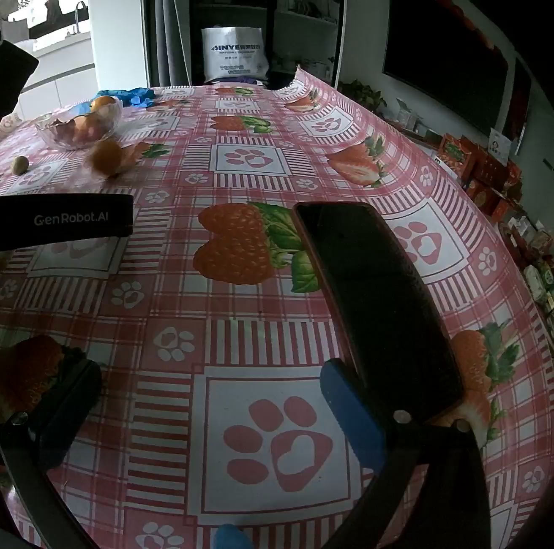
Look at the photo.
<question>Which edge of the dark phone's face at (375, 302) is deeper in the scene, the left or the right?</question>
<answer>Right</answer>
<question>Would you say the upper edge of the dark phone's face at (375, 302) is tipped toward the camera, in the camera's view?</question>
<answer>No</answer>
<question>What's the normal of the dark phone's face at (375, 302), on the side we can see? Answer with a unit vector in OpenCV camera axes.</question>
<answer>[0.15, -0.61, -0.78]</answer>
